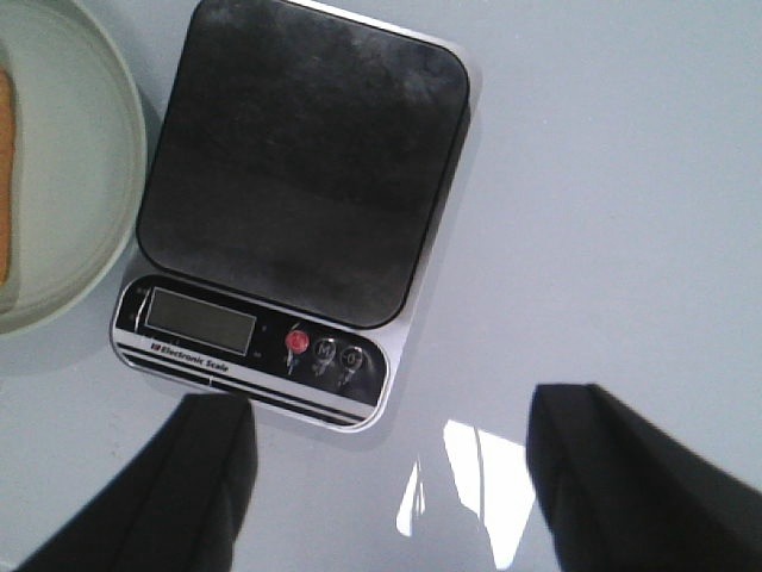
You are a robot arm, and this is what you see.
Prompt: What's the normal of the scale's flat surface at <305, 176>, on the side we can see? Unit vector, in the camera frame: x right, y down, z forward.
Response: x=-0.04, y=0.07, z=-1.00

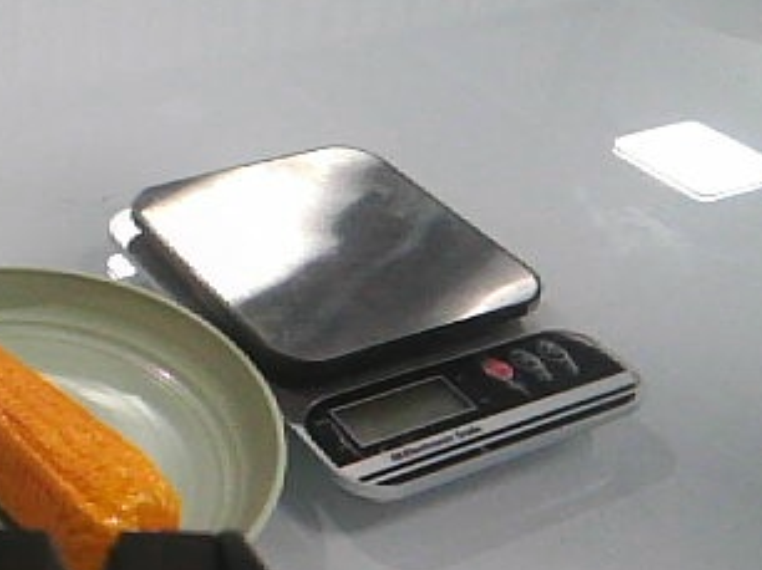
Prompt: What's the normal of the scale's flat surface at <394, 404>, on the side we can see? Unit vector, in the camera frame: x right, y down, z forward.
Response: x=0.24, y=-0.76, z=-0.60

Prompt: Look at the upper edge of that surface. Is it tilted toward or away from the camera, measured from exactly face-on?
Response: Away.

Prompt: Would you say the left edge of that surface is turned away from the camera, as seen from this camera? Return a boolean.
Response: False

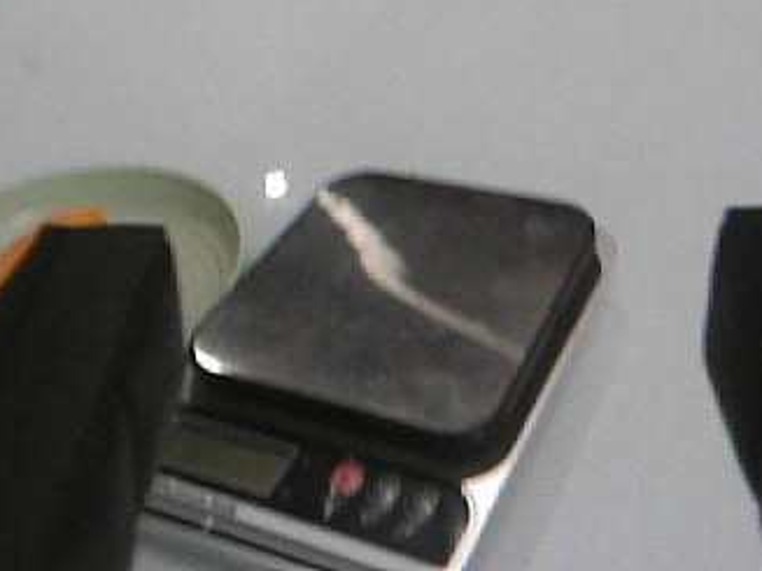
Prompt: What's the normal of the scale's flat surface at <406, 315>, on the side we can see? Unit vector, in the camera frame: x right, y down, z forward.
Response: x=-0.17, y=-0.77, z=-0.61

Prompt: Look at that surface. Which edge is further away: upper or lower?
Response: Upper.

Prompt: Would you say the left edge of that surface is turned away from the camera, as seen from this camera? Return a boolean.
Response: True

